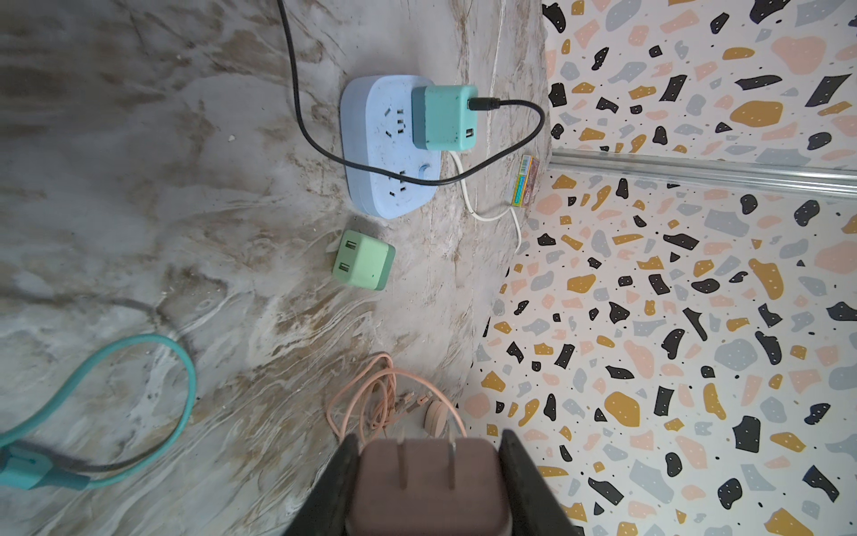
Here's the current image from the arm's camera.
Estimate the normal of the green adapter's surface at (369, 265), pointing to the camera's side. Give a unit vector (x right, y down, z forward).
(0.77, 0.26, -0.58)
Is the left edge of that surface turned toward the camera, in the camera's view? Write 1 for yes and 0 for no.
1
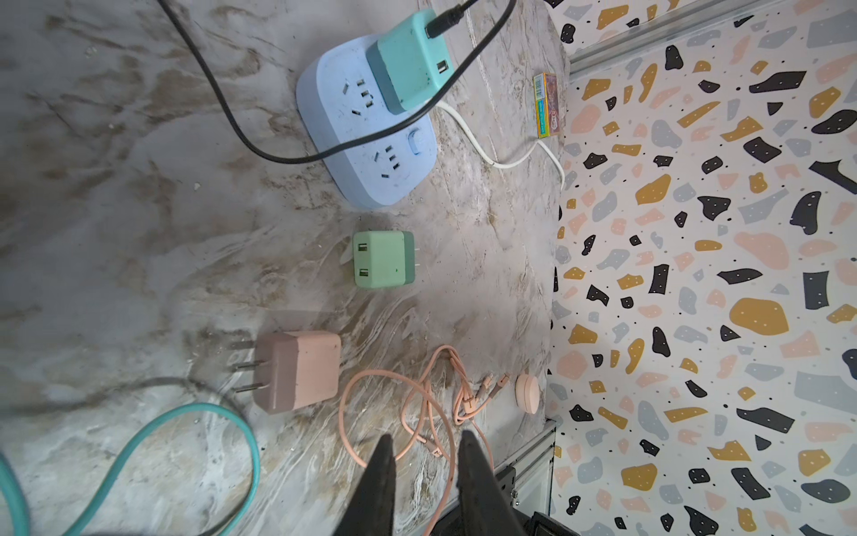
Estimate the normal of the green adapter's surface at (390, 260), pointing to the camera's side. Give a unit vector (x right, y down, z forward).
(0.70, 0.04, -0.72)
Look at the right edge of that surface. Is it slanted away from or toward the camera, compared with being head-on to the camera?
away
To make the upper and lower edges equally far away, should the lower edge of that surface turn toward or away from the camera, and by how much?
turn it toward the camera by 1 degree
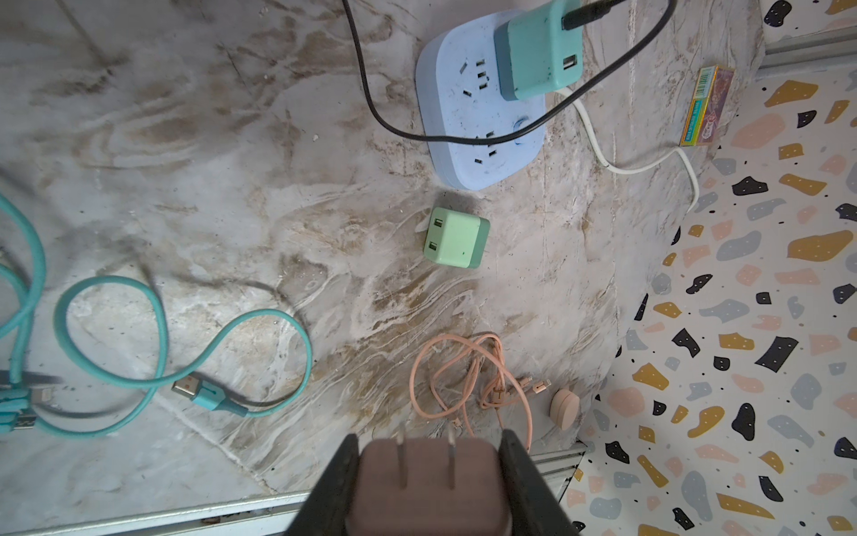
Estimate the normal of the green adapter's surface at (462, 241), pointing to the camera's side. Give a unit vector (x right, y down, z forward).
(0.46, 0.31, -0.83)
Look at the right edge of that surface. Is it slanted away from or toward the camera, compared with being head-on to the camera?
away
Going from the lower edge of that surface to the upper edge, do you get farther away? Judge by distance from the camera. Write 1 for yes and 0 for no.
0
